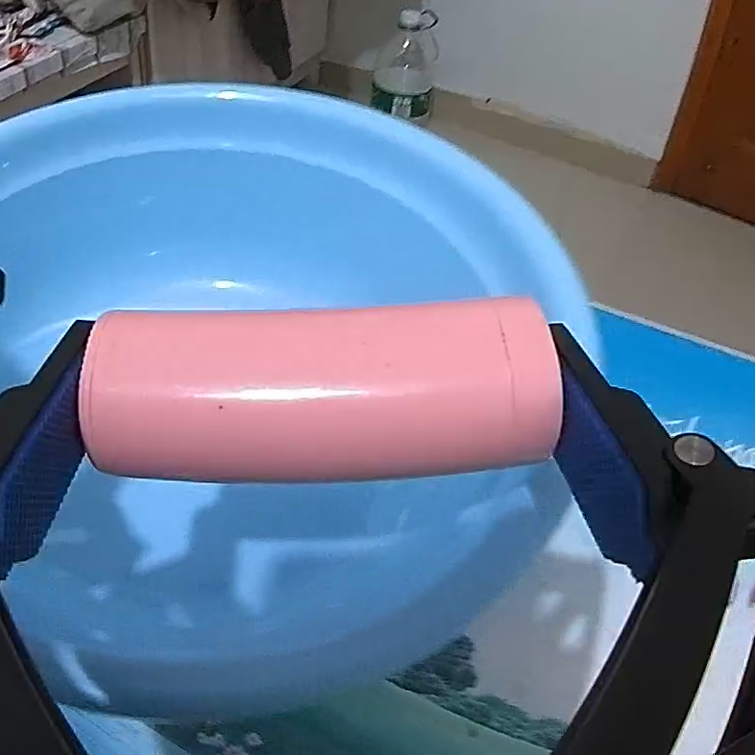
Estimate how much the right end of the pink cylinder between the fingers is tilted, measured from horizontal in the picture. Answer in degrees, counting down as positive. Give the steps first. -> Ends: right column 561, row 382; left column 79, row 388
Result: -1
